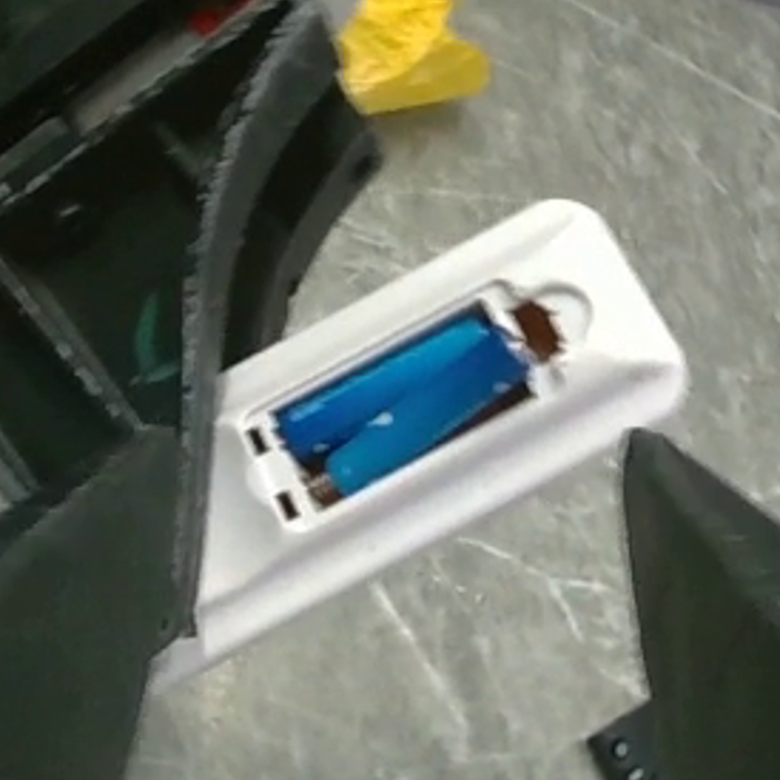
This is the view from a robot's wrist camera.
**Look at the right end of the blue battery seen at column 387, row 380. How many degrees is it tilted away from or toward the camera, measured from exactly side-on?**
toward by 3 degrees

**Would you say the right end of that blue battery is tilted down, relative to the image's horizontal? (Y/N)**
N

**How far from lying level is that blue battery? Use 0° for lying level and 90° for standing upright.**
32 degrees

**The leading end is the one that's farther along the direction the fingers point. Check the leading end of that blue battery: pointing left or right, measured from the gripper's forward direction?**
right

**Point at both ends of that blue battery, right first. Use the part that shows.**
column 489, row 314 and column 285, row 447

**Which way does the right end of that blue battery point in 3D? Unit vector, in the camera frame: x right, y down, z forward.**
[0.84, -0.54, -0.06]

